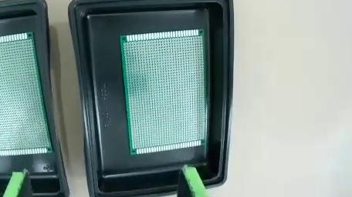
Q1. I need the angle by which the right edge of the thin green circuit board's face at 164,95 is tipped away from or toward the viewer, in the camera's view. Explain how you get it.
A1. Normal (right, down, forward): (0.29, 0.32, -0.90)
Result: Away from the viewer by 15 degrees.

